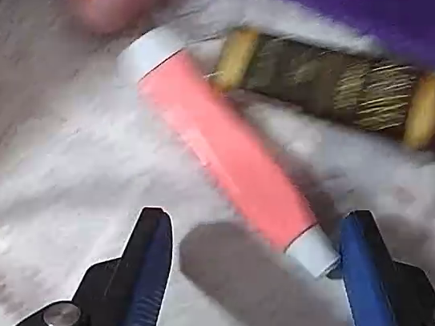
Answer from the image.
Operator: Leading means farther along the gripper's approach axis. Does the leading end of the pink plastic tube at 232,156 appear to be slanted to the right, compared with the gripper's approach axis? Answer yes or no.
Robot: no
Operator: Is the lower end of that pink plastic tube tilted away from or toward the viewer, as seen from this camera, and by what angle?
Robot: 19 degrees toward the viewer
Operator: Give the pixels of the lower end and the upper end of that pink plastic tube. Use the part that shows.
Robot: 330,270 and 136,39
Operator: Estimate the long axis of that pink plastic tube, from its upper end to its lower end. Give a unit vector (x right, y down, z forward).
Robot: (0.60, 0.74, -0.31)
